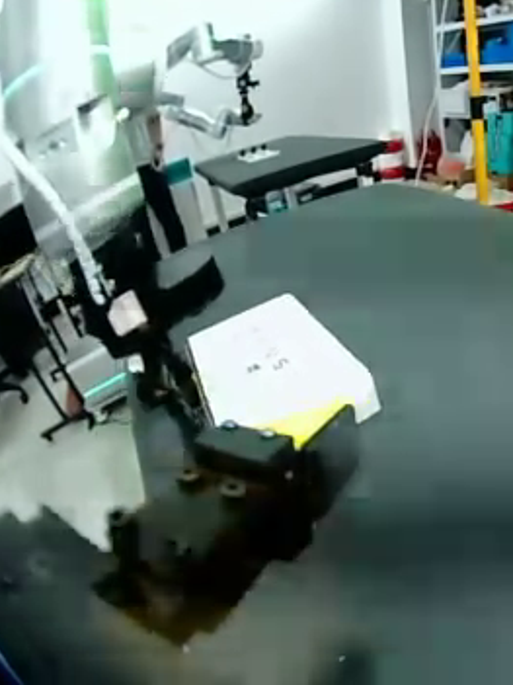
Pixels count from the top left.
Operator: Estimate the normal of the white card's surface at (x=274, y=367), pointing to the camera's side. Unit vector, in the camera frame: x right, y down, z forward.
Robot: [-0.31, -0.80, -0.52]
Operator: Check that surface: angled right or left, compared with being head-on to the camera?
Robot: Left.
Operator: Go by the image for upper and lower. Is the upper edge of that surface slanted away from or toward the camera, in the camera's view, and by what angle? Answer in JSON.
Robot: {"direction": "away", "degrees": 53}
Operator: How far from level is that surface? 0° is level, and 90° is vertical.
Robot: 1 degree.
